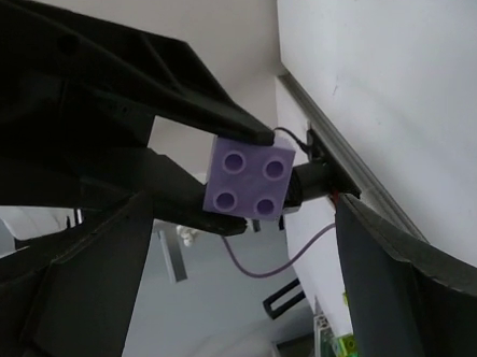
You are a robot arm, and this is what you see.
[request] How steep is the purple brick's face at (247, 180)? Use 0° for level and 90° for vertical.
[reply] 80 degrees
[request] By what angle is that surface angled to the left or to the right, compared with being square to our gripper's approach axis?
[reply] to the right by 4 degrees
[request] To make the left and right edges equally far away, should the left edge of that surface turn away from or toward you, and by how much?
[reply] turn it away from me by 1 degree
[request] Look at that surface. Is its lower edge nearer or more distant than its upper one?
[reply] more distant
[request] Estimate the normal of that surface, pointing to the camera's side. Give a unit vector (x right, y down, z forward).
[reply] (0.01, 0.30, -0.95)
